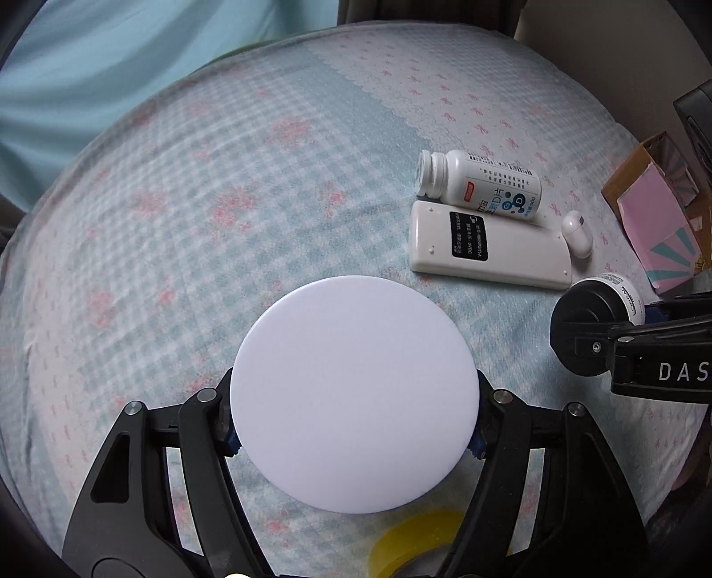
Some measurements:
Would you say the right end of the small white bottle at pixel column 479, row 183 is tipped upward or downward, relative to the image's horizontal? Down.
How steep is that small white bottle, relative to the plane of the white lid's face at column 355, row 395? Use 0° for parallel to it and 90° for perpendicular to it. 2°.
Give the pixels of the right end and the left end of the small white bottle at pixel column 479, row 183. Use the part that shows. column 540, row 200 and column 416, row 171
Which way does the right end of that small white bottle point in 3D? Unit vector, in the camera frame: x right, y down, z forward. x=0.98, y=0.17, z=-0.09
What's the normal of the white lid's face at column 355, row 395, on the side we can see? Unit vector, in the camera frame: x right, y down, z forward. x=0.00, y=-0.31, z=-0.95
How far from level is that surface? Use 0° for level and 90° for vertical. 1°.
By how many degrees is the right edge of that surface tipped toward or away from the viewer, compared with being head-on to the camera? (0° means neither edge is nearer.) 0°.
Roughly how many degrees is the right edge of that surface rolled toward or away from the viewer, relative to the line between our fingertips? 1° toward.
